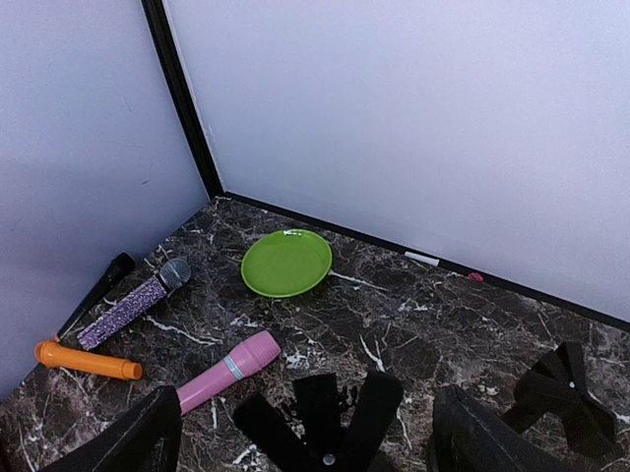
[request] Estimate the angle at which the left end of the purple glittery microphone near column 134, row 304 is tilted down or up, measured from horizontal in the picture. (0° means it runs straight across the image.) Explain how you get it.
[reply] Ends: left column 81, row 344; right column 189, row 266
Result: Down by 36 degrees.
